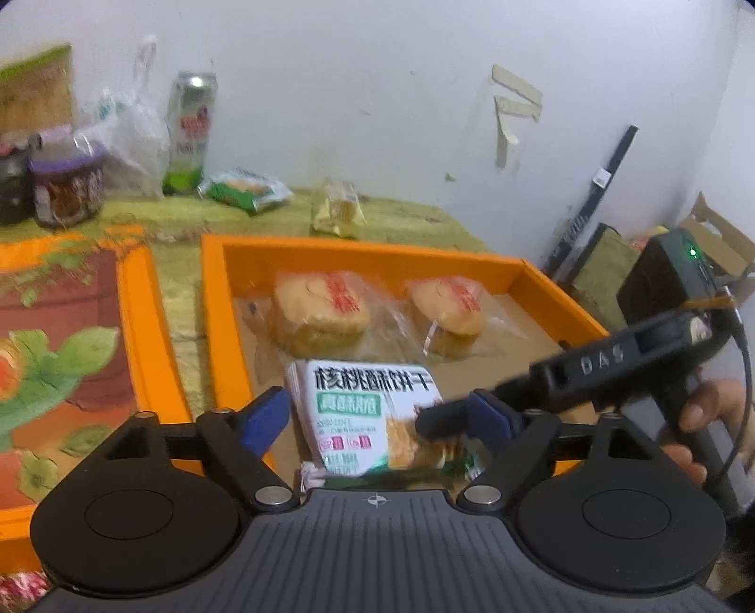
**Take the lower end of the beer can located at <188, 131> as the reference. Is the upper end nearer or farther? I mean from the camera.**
Nearer

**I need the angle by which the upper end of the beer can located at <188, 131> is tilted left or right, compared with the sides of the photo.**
Right by 4 degrees

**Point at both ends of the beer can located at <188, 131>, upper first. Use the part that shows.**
<194, 71> and <186, 192>

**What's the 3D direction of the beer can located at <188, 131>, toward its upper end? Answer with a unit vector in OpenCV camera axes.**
(0.21, -0.80, -0.56)

